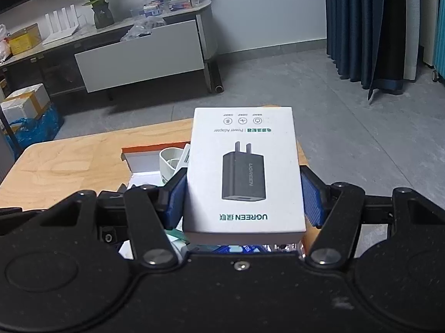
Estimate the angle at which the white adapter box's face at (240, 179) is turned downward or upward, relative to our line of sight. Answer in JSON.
{"direction": "up", "degrees": 28}
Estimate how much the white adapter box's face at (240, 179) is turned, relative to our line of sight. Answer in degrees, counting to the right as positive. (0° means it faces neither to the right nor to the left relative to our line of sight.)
-1
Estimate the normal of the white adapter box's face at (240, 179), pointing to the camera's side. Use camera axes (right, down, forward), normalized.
x=-0.07, y=-0.51, z=-0.86
